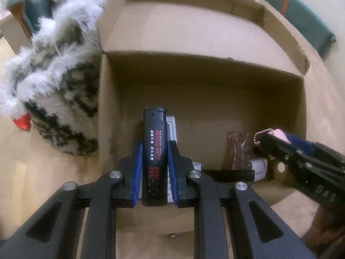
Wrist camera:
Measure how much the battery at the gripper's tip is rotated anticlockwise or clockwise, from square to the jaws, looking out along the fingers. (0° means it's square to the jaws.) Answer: 1° clockwise
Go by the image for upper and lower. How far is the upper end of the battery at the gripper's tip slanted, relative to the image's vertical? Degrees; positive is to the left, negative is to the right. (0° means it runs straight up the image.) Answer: -1
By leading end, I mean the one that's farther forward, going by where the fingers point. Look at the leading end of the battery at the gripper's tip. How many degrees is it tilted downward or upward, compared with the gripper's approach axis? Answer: 54° up
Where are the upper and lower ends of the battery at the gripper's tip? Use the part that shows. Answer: (155, 107) and (154, 206)
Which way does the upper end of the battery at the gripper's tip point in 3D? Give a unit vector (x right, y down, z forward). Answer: [-0.01, -0.98, 0.19]
